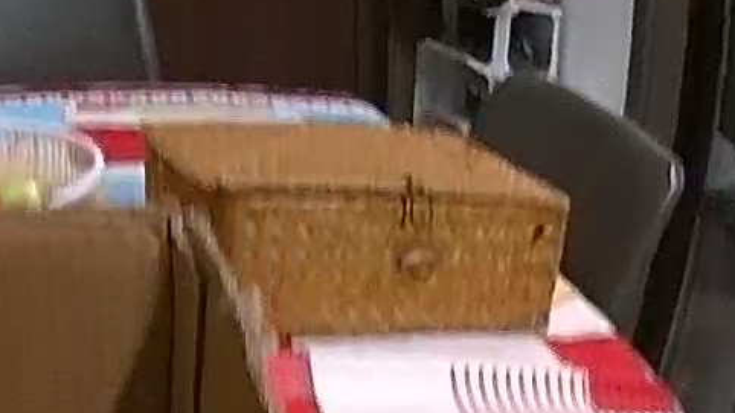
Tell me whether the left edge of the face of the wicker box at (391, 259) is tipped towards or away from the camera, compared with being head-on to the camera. towards the camera
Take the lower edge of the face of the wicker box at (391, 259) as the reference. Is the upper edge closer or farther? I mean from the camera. closer
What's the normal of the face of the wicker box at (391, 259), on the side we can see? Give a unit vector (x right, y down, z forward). x=0.45, y=0.28, z=-0.85
